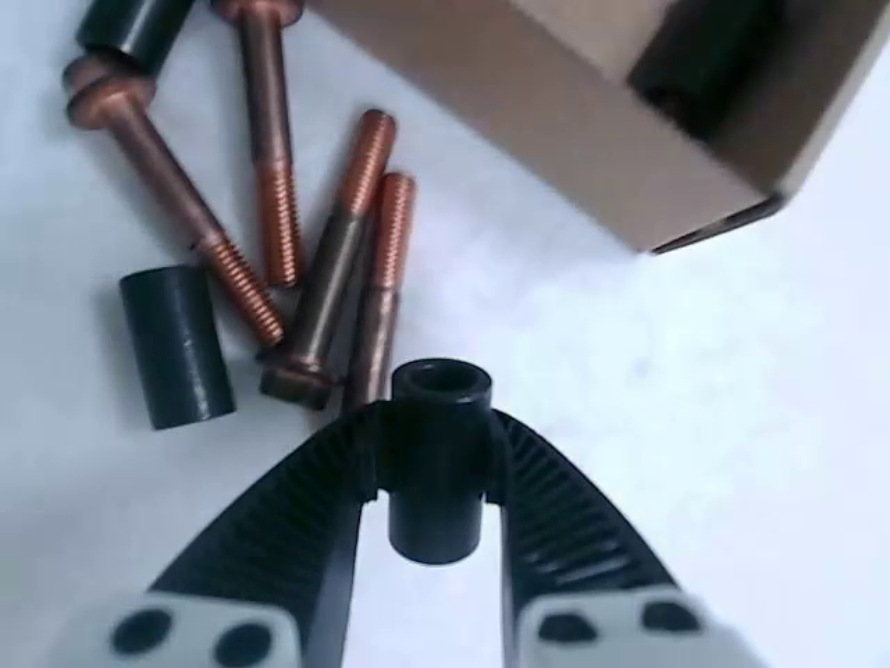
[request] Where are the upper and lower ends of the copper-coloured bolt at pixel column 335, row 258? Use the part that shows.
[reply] column 383, row 112 and column 288, row 401
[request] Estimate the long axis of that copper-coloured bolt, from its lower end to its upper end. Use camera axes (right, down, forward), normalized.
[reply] x=0.27, y=-0.94, z=0.20
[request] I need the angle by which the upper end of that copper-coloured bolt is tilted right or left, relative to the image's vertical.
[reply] 18° right
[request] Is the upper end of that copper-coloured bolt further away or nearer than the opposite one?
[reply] further away
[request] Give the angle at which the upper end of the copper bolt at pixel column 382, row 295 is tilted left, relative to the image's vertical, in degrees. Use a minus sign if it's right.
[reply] -10
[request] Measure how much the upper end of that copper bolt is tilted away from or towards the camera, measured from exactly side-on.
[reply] 12° away
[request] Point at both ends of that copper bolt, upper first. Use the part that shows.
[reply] column 402, row 174 and column 361, row 414
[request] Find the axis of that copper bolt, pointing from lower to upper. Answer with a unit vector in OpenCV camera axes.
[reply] x=0.15, y=-0.98, z=0.15
